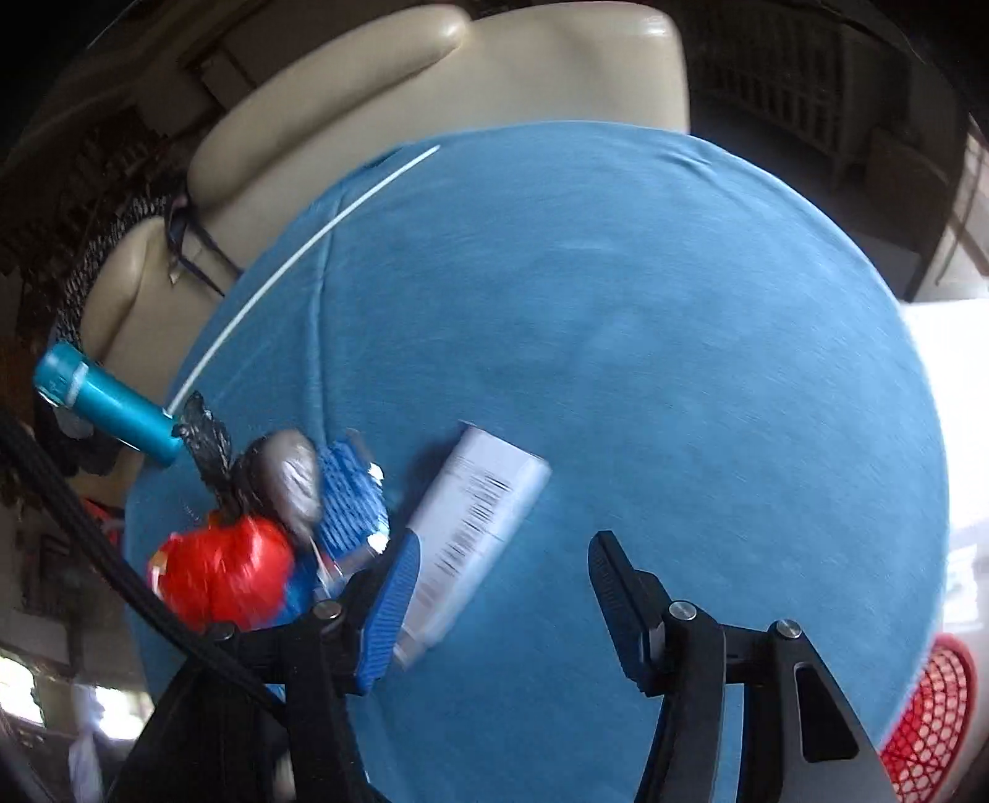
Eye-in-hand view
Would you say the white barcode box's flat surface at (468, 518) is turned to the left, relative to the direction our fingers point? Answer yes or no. Yes.
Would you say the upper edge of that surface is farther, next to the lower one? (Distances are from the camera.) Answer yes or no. Yes.
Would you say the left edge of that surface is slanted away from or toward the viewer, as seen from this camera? Away from the viewer.
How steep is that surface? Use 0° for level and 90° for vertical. 1°.
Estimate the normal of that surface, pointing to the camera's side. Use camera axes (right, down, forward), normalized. [-0.33, -0.48, -0.81]
